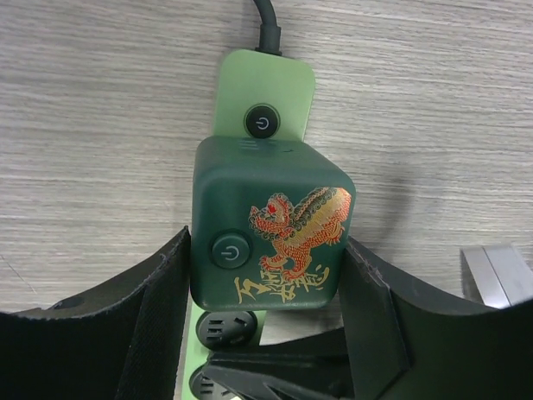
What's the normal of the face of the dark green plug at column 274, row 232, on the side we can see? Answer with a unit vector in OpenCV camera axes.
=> (0.09, 0.29, -0.95)
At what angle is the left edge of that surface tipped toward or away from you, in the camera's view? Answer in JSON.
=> {"direction": "toward", "degrees": 7}
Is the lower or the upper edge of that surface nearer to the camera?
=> the upper edge
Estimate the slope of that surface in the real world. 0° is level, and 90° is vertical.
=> 5 degrees
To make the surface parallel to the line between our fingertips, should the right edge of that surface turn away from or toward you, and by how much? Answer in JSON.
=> {"turn": "toward", "degrees": 6}
